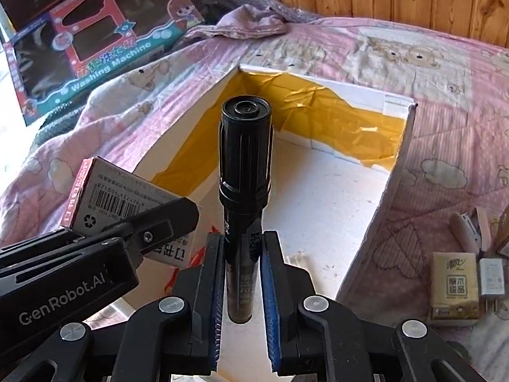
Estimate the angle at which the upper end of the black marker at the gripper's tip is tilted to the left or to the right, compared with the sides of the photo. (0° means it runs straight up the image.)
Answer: right by 2°
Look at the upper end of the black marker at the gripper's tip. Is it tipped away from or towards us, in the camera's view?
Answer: towards
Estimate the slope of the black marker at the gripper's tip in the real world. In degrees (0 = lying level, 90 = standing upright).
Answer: 74°
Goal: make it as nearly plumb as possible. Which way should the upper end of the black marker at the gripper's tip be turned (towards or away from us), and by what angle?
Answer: turn it towards us by 5°
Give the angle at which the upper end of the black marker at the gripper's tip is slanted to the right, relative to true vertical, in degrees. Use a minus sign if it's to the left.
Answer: 15
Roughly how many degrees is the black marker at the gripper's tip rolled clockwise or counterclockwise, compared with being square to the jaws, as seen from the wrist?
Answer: CW by 1°
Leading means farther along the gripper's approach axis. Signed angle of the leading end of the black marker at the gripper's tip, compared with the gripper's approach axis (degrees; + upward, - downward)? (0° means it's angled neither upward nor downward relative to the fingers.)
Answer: -68
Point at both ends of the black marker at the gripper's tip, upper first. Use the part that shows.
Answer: (x=246, y=94) and (x=239, y=324)
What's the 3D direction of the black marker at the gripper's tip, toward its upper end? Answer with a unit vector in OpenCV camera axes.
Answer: [0.04, -0.74, -0.67]
